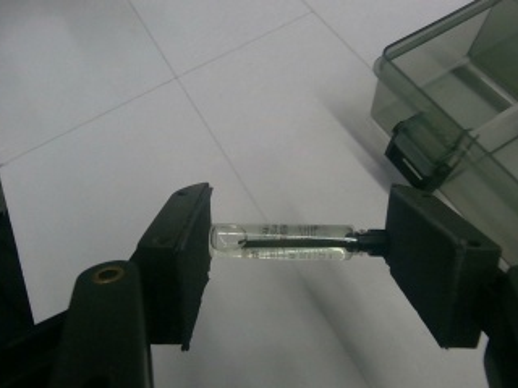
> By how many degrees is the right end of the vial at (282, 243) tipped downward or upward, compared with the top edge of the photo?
1 degree downward
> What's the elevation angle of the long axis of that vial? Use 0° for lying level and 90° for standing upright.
3 degrees
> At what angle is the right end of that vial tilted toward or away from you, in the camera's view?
1 degree toward me
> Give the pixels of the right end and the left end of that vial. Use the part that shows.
(357, 244) and (209, 241)
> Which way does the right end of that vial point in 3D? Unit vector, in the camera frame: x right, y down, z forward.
x=1.00, y=0.01, z=-0.08
